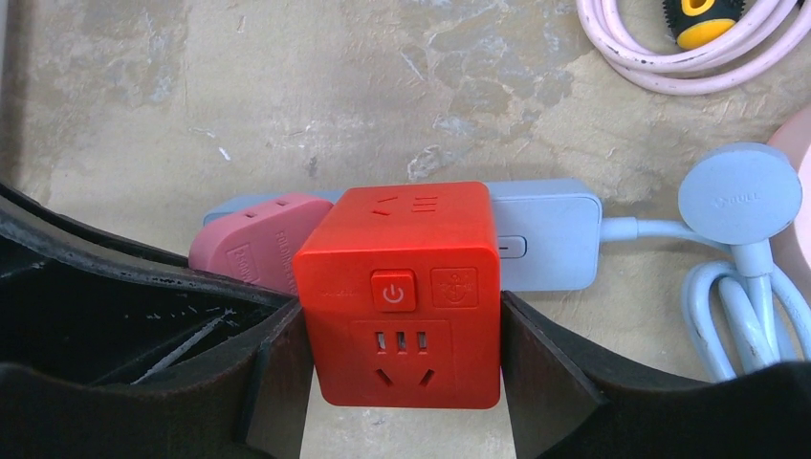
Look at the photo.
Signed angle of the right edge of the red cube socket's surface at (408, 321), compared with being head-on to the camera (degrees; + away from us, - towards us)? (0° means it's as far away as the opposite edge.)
-8

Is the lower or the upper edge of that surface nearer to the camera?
Upper.

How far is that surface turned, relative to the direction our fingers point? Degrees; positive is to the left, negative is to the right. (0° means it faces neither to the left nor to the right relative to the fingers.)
7

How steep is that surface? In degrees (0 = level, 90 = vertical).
23°.

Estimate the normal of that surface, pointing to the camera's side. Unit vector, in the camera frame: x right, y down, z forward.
x=-0.12, y=0.36, z=-0.93

